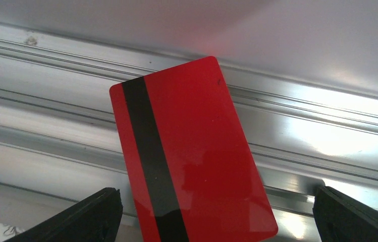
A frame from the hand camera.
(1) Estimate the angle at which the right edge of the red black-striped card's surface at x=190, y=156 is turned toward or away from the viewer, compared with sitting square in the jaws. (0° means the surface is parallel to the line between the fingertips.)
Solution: Away by 3°.
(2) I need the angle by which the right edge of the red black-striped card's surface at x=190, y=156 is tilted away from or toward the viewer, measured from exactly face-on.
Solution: Toward by 6°.
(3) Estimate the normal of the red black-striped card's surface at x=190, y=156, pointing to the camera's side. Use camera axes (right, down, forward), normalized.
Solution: (-0.10, -0.28, -0.95)
